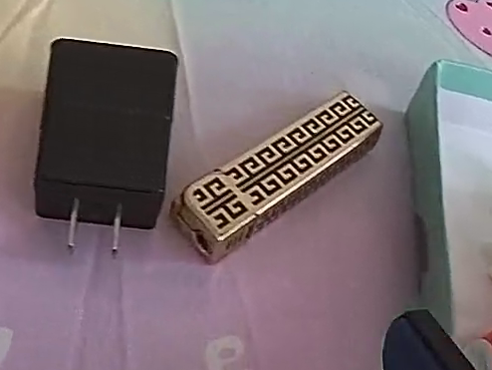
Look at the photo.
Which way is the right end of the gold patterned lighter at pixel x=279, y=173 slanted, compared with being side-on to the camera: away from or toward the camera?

away

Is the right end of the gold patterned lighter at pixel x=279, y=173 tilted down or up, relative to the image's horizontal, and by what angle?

34° up

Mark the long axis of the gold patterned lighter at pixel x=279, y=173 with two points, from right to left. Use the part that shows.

x=371, y=108 and x=185, y=236

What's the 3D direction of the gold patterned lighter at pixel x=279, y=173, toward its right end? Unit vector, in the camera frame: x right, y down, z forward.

x=0.72, y=-0.47, z=0.52

